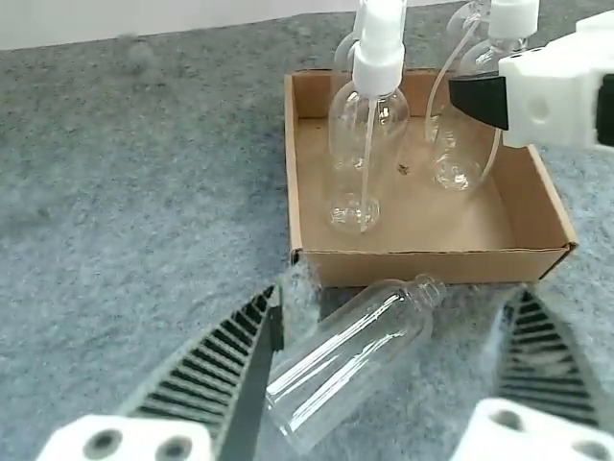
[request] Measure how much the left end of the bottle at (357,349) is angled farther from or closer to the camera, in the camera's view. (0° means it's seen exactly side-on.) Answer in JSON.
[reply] {"direction": "closer", "degrees": 20}
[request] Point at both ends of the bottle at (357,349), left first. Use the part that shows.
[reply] (276,426) and (434,276)
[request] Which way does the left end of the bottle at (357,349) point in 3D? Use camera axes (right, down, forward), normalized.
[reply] x=-0.74, y=0.54, z=-0.40
